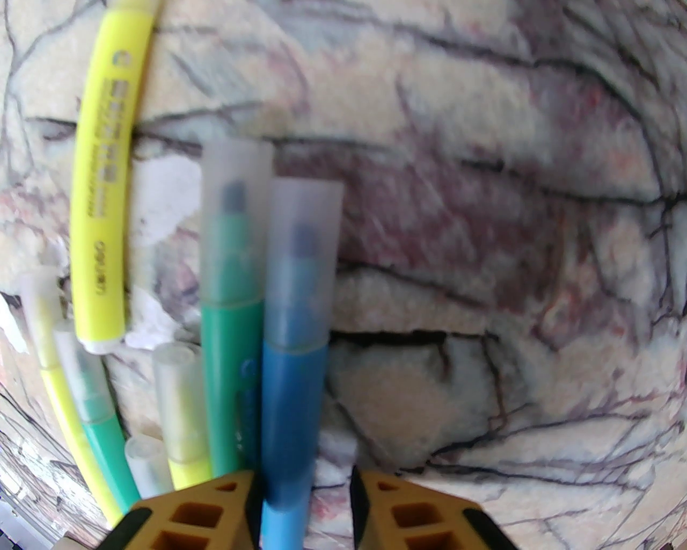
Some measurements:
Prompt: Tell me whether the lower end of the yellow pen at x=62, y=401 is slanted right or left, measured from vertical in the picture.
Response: Right.

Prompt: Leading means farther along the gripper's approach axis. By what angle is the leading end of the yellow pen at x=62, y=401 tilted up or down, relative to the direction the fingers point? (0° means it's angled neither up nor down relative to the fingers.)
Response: Up by 74 degrees.

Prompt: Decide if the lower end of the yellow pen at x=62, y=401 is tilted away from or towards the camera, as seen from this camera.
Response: Away.

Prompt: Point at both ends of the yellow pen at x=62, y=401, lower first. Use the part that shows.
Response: x=117, y=524 and x=31, y=269

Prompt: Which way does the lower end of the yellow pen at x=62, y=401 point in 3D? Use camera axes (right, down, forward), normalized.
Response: [0.02, 0.98, 0.19]

